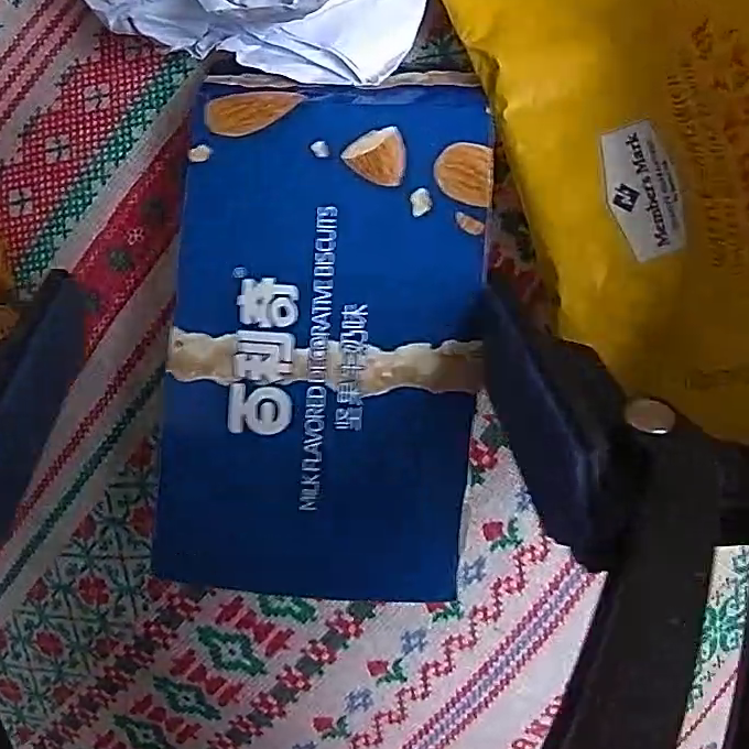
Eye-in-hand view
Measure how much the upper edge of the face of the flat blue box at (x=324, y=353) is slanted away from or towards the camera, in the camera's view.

2° towards the camera

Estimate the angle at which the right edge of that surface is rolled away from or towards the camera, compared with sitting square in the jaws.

6° towards the camera

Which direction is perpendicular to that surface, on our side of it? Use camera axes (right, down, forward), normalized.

(0.03, 0.06, -1.00)

